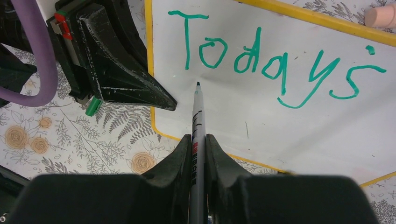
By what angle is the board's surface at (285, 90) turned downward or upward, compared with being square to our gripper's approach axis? Down by 1°.
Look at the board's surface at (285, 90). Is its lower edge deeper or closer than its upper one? Deeper.
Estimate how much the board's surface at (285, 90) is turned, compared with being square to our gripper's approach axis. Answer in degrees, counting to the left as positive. 13
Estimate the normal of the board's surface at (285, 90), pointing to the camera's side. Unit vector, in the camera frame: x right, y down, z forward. (-0.23, 0.75, -0.62)
